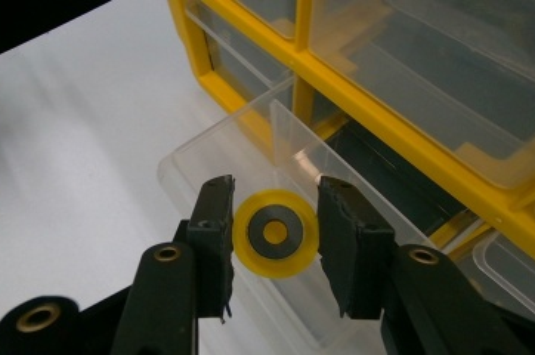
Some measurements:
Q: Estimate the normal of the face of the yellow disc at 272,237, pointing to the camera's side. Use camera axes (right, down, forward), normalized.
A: x=0.13, y=-0.31, z=-0.94
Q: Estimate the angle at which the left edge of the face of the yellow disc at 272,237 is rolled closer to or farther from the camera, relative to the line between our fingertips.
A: 3° closer to the camera
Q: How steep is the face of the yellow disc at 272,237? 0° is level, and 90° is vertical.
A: 14°
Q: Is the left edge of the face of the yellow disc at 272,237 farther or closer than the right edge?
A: closer
